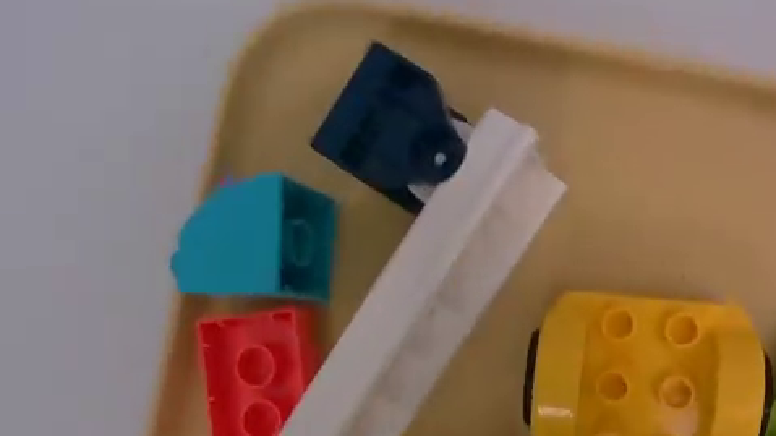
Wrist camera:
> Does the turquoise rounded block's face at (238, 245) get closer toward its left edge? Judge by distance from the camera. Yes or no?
no
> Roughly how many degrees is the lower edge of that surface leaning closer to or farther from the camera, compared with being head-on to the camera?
closer by 11 deg
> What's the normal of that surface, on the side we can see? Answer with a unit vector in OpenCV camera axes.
(-0.40, -0.20, -0.89)
